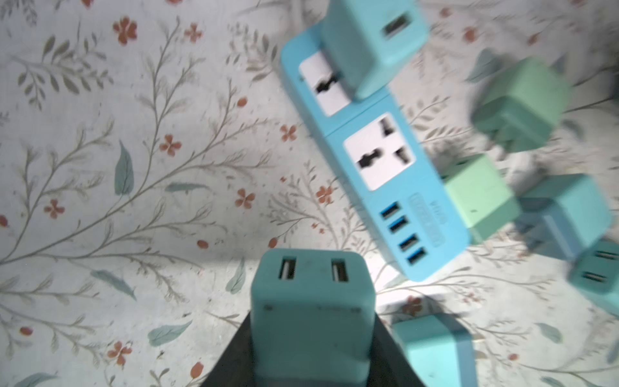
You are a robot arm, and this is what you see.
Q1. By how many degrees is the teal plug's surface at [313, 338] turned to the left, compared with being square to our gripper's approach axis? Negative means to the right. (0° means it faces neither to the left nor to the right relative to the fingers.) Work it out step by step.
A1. Normal (right, down, forward): [0.00, 0.24, -0.97]
Fingers: [-0.01, -0.45, 0.89]
Result: 1

